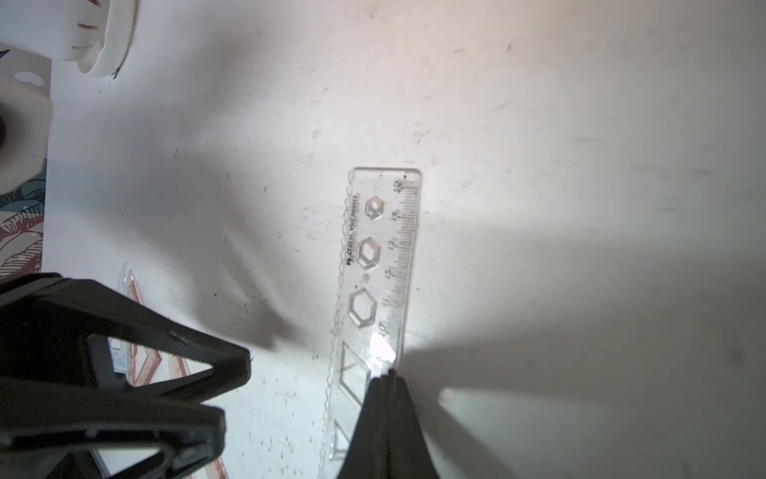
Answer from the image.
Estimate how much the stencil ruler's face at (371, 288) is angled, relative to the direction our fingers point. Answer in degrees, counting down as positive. -25
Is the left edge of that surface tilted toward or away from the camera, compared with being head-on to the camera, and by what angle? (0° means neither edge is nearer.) Away by 31°
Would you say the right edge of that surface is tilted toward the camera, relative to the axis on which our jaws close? Yes
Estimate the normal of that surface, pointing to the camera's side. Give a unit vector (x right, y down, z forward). [-0.47, 0.03, -0.88]
